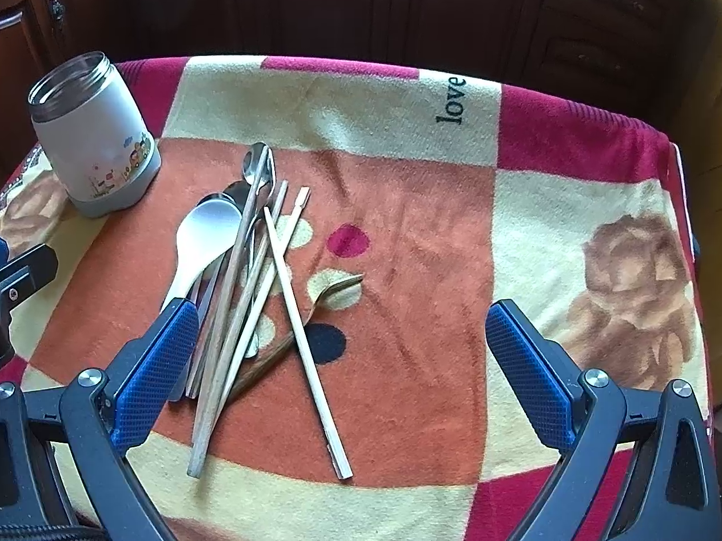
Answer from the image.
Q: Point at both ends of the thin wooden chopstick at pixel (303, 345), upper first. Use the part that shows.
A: (266, 207) and (347, 478)
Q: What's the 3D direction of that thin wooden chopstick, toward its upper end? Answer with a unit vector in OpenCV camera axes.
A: (-0.33, -0.86, 0.38)
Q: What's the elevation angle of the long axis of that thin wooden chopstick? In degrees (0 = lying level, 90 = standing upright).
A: 4°
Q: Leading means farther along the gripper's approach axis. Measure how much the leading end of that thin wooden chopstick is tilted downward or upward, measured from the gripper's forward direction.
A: 39° up
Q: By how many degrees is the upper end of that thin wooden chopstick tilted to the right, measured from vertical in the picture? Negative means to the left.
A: -17
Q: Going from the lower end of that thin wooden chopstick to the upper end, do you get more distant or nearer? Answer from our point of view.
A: more distant
